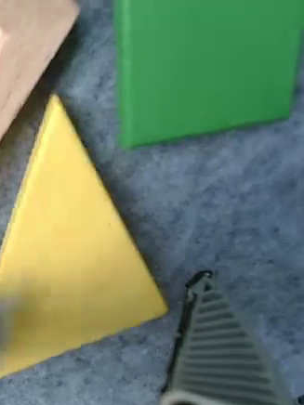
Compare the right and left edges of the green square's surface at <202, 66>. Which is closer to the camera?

The left edge

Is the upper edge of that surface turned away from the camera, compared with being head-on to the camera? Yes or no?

No

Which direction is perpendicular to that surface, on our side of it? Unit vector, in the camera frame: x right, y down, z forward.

[0.28, 0.51, -0.81]

